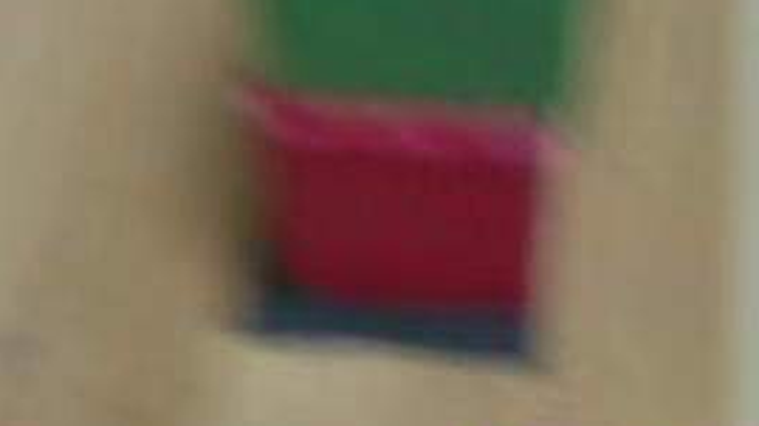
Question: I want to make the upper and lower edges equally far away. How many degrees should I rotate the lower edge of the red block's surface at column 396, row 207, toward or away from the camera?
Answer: Turn it 49° toward the camera

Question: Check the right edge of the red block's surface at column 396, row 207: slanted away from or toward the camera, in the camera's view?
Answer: Toward the camera

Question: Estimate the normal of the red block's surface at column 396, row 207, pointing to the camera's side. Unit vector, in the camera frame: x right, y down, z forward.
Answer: (-0.12, 0.75, -0.65)

